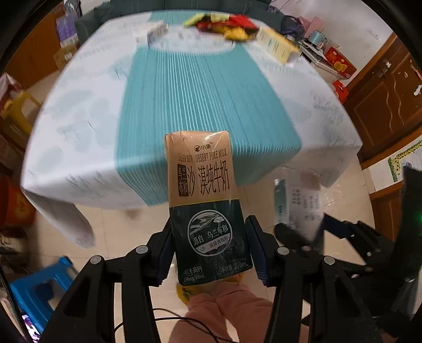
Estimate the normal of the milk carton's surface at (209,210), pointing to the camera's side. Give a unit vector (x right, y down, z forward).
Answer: [0.16, -0.29, -0.94]
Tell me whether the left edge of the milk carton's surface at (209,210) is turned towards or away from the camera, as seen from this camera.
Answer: towards
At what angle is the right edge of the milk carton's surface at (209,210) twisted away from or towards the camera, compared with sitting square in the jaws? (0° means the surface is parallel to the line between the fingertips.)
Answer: 8 degrees away
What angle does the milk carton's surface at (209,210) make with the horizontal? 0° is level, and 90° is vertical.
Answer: 5 degrees
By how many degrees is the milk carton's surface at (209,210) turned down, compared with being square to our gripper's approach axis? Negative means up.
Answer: -30
